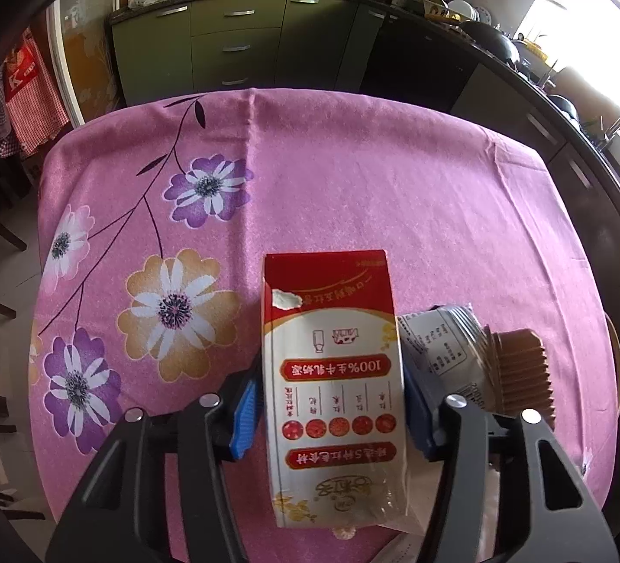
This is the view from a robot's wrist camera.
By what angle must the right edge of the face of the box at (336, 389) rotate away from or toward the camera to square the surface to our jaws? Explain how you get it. Normal (right, down, forward): x=-0.05, y=-0.36, z=-0.93
Line between the fingertips: x=1.00, y=0.01, z=-0.07
Result: Turn it 1° toward the camera.
